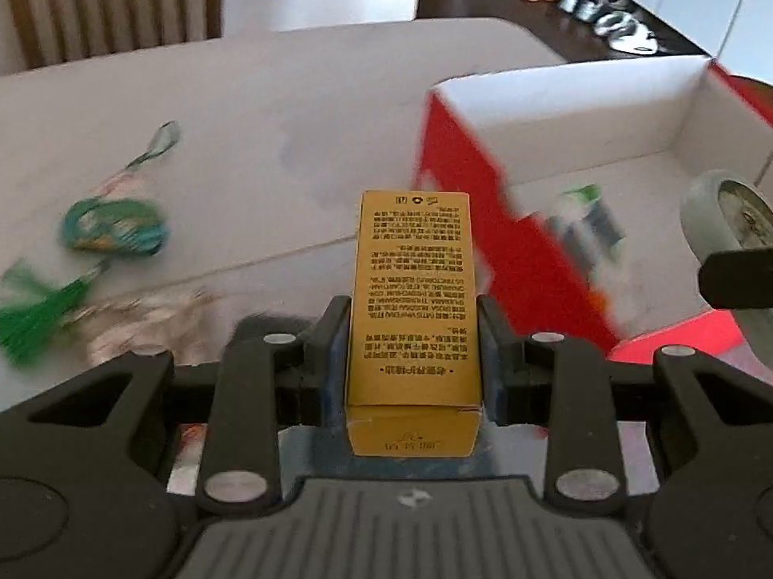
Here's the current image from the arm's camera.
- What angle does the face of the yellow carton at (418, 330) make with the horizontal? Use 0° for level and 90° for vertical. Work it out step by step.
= Normal (right, down, forward): [0.00, -0.53, -0.85]
Up: [0.09, -0.60, -0.79]
Result: 8°
